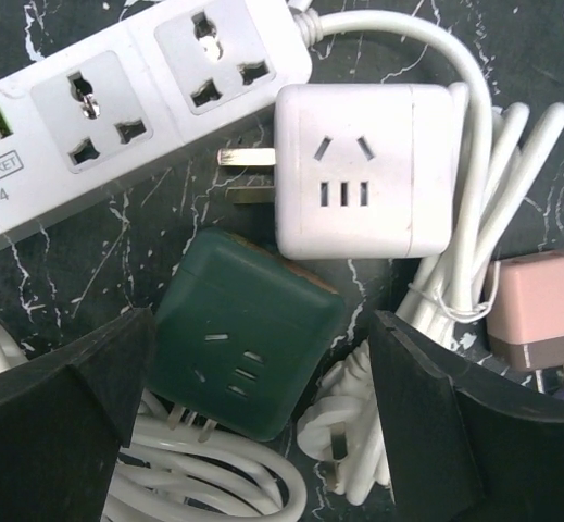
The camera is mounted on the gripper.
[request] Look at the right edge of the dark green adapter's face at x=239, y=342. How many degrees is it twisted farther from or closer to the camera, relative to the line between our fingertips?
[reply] 0°.
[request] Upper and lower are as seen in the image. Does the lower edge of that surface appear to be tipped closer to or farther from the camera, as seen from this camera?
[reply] Farther from the camera.
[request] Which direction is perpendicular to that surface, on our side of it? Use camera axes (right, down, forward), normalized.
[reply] x=0.01, y=0.13, z=-0.99
